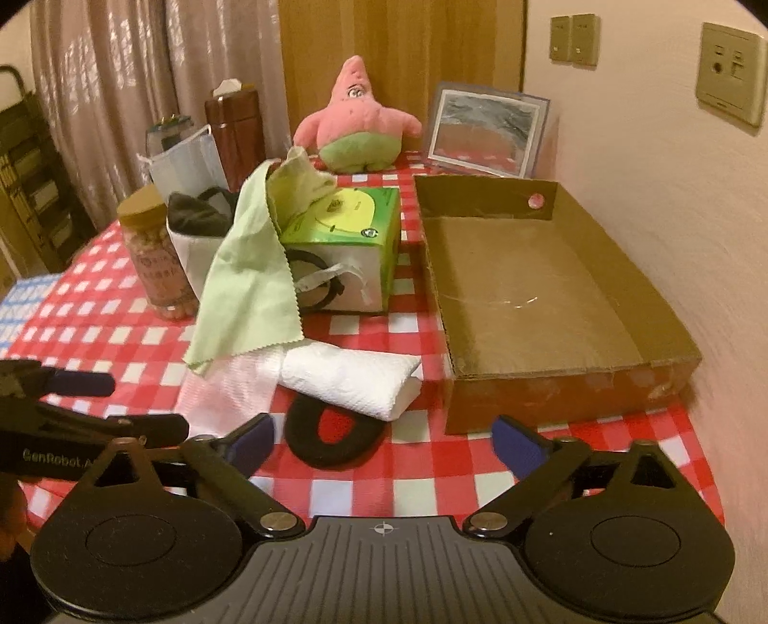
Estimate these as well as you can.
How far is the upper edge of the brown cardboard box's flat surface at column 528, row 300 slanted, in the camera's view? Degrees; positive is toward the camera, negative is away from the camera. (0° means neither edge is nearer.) -52
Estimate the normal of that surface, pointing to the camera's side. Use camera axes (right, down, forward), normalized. x=-0.04, y=-0.74, z=-0.67
